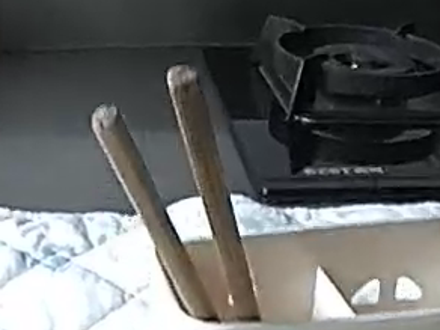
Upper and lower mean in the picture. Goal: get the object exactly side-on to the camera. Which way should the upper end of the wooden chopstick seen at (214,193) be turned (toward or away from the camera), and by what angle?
Turn it away from the camera by 51 degrees.
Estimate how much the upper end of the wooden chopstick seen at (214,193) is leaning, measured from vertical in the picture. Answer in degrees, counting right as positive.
-15
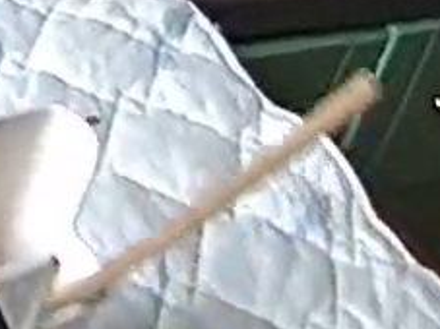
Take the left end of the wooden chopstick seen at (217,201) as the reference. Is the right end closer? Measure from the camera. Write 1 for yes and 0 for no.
1
